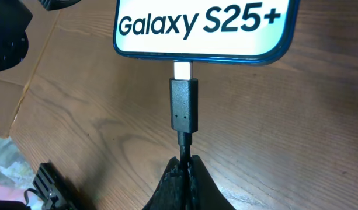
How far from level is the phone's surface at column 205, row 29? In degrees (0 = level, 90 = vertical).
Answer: 16°.
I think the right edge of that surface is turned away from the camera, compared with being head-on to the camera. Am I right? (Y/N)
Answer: N
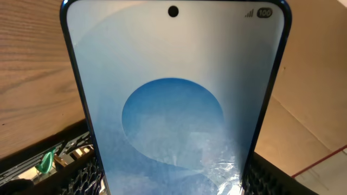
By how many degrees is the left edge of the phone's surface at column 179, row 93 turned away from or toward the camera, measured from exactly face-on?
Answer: Away by 1°.
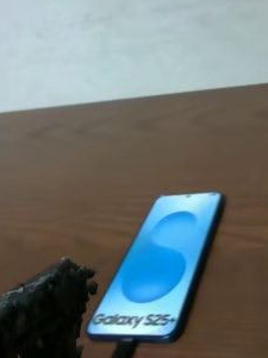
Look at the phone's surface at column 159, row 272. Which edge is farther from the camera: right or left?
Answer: Left.
